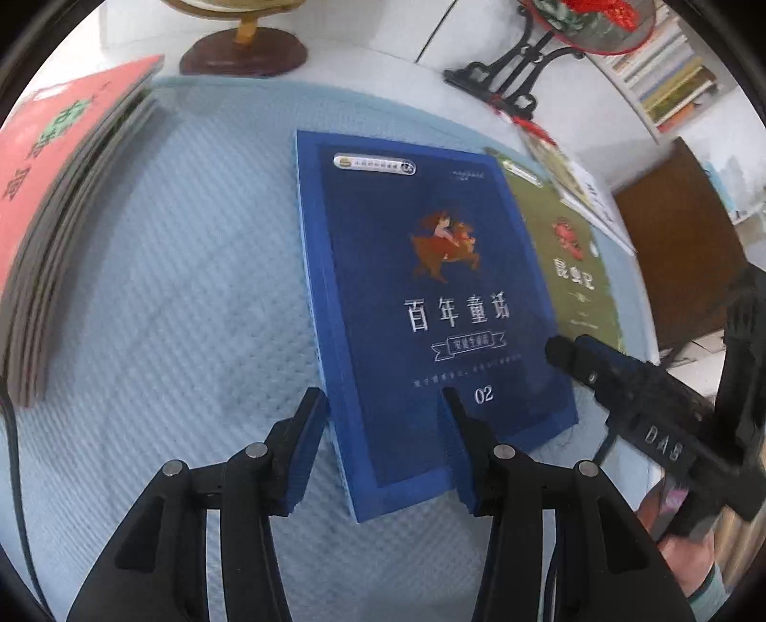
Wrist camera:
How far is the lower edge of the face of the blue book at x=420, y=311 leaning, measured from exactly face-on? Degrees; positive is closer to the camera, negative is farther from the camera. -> 21
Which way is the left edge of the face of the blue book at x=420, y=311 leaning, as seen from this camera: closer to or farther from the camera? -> Closer.
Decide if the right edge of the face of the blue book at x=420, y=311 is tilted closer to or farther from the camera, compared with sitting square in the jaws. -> Farther.
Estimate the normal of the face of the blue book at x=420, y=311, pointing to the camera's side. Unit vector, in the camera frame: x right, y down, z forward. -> x=0.32, y=-0.32, z=-0.89
